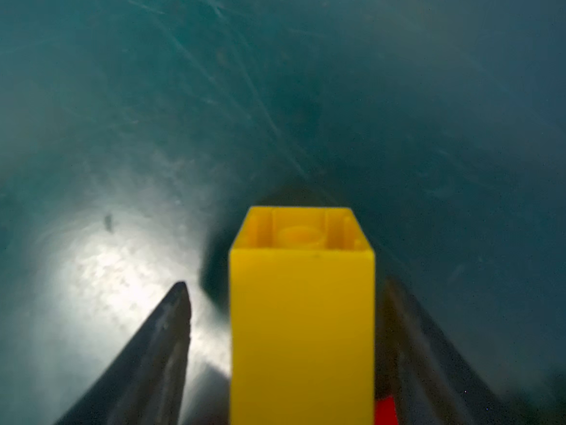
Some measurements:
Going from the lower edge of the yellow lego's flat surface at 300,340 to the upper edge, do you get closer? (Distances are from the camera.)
yep
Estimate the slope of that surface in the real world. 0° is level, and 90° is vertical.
3 deg
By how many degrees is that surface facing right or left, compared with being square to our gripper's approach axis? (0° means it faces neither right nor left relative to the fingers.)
left by 2 deg
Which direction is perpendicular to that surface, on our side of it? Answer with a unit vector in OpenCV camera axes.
(-0.01, 0.25, -0.97)
